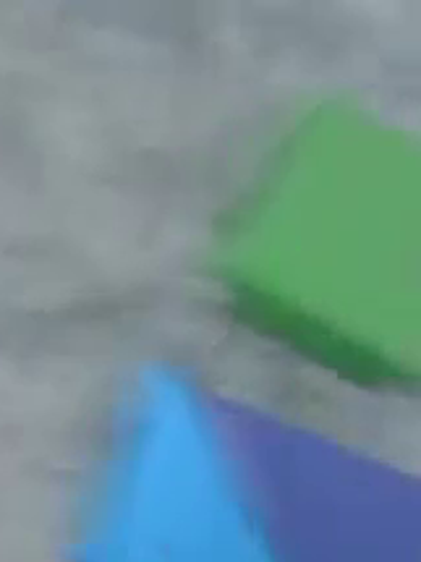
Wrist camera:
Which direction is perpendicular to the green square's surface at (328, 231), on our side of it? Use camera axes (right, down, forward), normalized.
[0.48, -0.39, -0.79]
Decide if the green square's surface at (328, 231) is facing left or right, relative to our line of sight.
Right.
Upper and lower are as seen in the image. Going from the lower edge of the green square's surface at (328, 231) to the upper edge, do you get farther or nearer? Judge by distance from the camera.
Farther.
